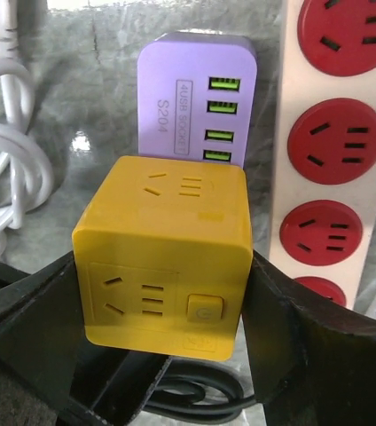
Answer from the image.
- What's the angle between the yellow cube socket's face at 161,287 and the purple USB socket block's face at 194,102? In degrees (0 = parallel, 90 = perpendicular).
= 4 deg.
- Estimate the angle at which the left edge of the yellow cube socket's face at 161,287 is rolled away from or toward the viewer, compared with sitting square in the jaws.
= Away by 6 deg.
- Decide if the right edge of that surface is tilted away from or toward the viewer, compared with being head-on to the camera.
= Toward.
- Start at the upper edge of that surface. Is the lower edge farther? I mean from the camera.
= Yes.
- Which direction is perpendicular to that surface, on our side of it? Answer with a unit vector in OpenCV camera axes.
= [-0.09, 0.50, -0.86]
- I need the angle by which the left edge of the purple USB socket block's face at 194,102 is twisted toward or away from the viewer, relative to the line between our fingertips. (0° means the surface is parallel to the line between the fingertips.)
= Away by 11 deg.
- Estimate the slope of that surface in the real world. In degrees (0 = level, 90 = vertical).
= 3 deg.
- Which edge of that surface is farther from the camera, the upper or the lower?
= Lower.
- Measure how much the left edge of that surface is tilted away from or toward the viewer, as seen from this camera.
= Away by 9 deg.
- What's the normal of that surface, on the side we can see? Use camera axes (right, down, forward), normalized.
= [-0.17, 0.49, -0.85]
